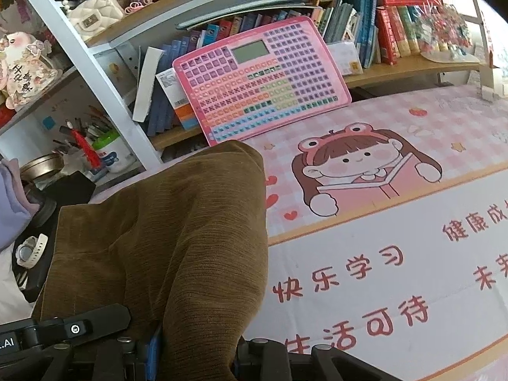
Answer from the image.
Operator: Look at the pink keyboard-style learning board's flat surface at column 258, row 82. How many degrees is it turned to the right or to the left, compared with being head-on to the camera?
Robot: 2 degrees to the right.
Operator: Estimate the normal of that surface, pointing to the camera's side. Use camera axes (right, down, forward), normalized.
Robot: [0.02, 0.12, -0.99]
